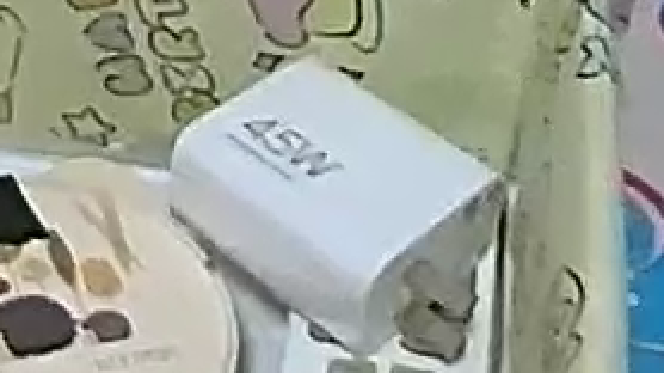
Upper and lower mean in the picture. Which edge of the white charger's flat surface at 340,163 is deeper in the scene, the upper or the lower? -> The upper edge
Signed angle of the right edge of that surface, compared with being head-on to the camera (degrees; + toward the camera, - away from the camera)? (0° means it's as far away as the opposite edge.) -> -7
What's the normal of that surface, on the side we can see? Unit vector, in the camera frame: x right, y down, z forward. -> [0.08, -0.70, -0.71]
